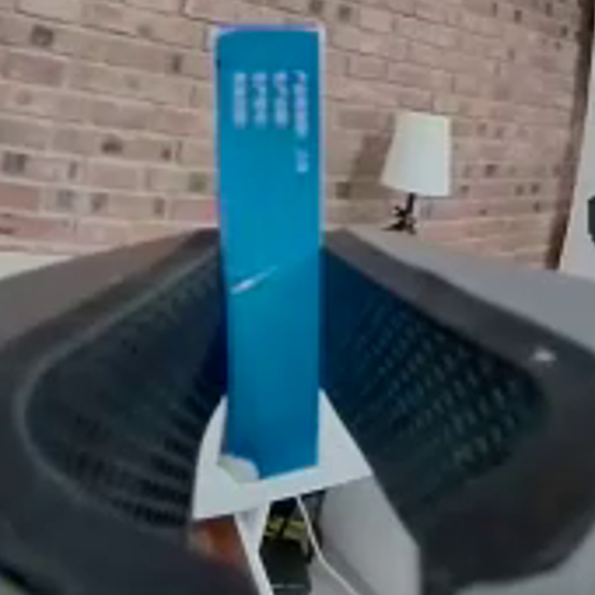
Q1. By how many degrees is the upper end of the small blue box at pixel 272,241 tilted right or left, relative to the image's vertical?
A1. Left by 2°

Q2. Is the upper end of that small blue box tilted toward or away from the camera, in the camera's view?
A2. Toward

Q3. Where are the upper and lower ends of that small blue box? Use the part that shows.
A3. 265,28 and 280,477

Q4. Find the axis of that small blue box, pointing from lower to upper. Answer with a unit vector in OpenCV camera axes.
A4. [-0.02, -0.90, -0.43]

